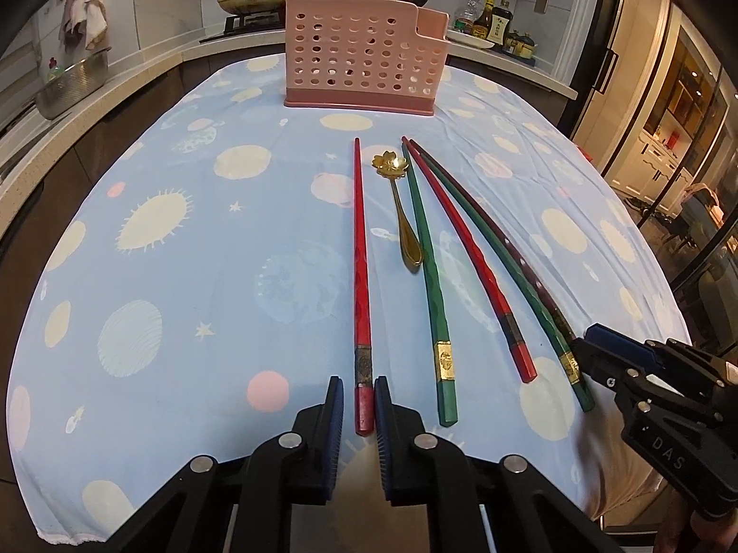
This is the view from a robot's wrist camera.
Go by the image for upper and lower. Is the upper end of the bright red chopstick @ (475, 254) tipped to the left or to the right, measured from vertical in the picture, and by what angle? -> 28 degrees to the left
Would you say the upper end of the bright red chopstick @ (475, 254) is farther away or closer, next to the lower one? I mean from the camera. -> farther away
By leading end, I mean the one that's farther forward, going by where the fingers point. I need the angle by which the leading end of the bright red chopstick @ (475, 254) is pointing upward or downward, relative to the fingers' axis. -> 44 degrees upward
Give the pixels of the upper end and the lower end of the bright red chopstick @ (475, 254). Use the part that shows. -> (403, 137) and (530, 381)
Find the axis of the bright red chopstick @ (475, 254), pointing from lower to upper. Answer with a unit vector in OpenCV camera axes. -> (-0.21, -0.79, 0.58)
